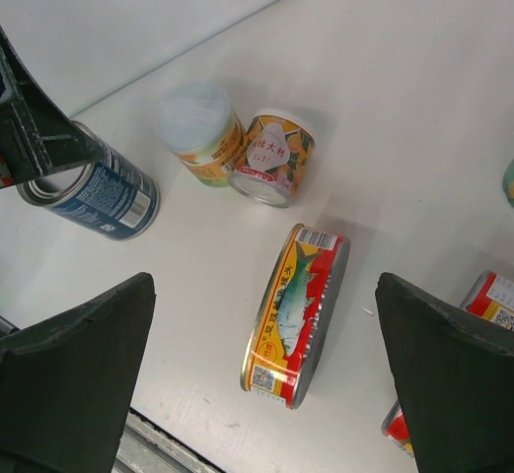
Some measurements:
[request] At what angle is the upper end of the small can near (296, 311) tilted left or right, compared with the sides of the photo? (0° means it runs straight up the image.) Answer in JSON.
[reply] {"direction": "right", "degrees": 17}
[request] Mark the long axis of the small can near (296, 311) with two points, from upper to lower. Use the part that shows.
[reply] (321, 229) and (268, 400)
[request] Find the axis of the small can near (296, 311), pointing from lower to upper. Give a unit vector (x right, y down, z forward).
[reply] [0.32, -0.94, 0.16]
